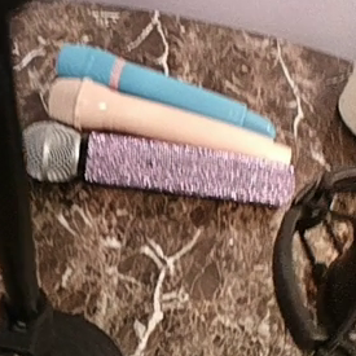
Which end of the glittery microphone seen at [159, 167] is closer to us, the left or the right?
Left.
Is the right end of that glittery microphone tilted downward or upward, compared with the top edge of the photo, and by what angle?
Down by 8 deg.
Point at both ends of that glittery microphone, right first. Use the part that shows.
[294, 188] and [23, 150]
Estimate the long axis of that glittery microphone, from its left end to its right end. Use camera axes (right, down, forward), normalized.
[0.97, 0.13, 0.22]
